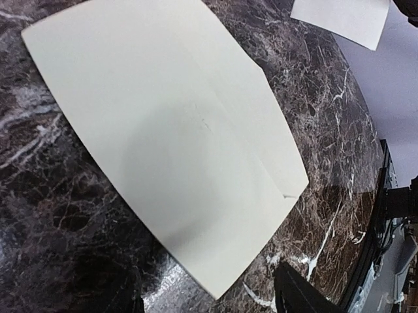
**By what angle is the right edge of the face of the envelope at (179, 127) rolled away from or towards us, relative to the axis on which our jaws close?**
Away by 33 deg.

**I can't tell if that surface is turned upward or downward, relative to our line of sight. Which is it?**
Up.

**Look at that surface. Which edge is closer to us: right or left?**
Left.

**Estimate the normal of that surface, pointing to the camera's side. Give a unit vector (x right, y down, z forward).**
[0.55, -0.18, -0.82]

